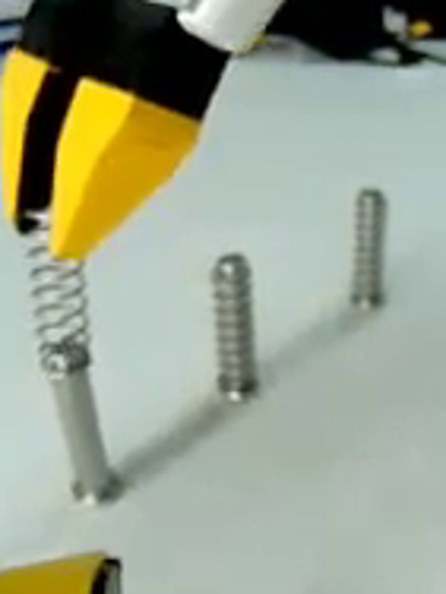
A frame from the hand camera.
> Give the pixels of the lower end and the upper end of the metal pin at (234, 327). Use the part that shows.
(240, 399) and (229, 254)
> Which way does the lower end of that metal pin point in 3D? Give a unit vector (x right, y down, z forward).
(0.07, 0.88, 0.46)
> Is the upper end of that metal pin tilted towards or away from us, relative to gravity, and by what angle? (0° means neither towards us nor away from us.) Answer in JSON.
{"direction": "none", "degrees": 0}
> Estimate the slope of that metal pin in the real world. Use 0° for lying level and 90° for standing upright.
89 deg
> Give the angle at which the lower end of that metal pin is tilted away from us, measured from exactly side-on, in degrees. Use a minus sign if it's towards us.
31
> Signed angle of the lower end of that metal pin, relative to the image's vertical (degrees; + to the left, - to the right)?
-4
